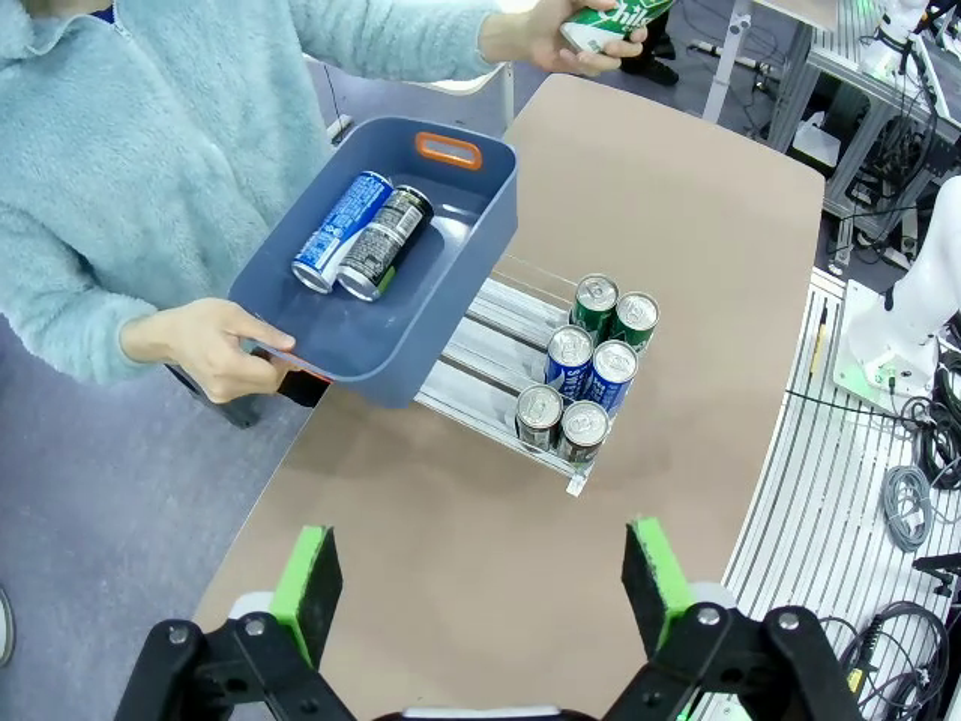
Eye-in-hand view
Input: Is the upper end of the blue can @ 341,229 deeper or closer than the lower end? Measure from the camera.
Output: deeper
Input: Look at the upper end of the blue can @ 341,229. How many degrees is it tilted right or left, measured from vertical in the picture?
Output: right by 36 deg
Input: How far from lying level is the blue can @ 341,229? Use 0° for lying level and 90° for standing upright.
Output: 3 deg
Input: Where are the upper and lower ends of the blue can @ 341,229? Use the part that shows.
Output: 381,175 and 304,284
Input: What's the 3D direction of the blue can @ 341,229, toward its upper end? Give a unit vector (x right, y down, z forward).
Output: [0.46, -0.84, 0.29]
